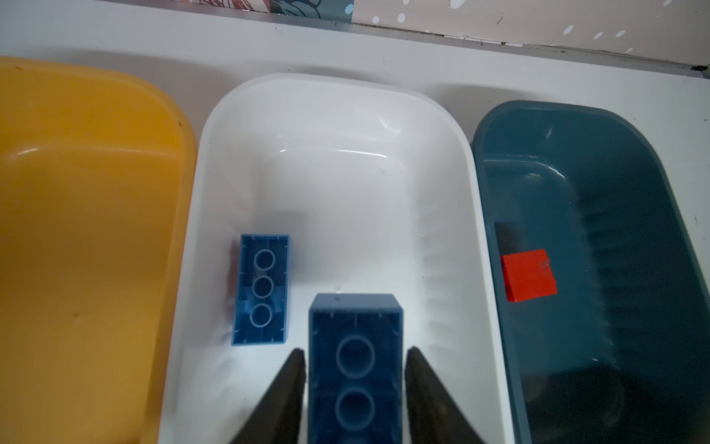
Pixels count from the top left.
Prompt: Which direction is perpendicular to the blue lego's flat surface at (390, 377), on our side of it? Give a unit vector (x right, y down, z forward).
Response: [0.01, -0.16, -0.99]

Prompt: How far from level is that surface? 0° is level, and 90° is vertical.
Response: 12 deg

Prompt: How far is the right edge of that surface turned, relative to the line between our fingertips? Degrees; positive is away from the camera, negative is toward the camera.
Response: 0

